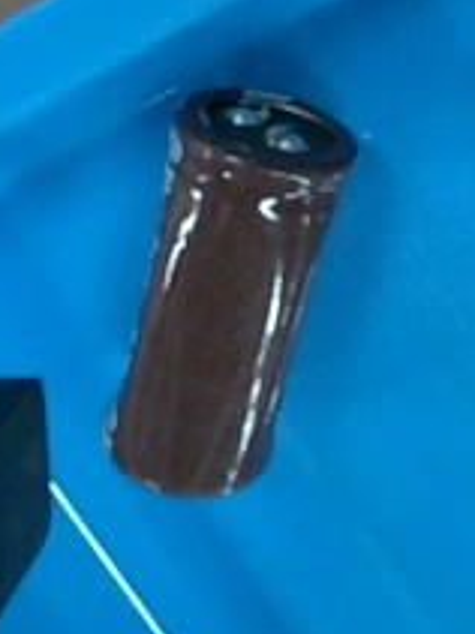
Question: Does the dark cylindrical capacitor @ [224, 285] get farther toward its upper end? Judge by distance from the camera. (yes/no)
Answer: no

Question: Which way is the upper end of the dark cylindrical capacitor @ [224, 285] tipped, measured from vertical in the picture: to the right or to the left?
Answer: to the right

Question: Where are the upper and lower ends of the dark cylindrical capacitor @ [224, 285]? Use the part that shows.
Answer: [269, 94] and [176, 493]

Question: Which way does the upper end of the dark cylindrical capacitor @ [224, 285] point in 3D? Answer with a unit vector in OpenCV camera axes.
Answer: [0.19, -0.85, -0.49]

